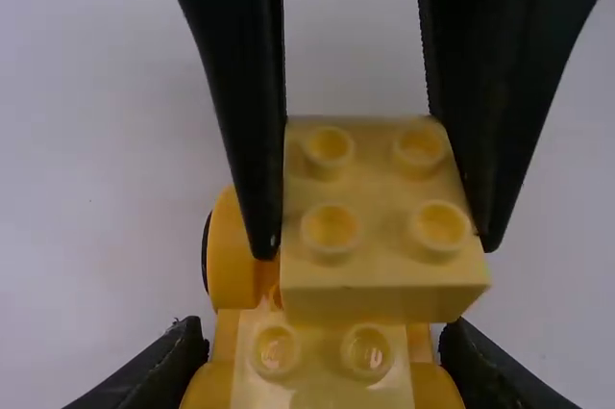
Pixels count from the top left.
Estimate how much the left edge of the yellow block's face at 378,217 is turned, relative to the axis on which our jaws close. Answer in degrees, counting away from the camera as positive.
2
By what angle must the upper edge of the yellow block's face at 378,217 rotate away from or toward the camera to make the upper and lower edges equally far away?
turn it toward the camera by 24°
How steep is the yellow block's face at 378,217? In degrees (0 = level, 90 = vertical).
7°
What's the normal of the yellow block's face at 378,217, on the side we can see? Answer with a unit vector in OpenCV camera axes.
[-0.05, -0.44, -0.90]
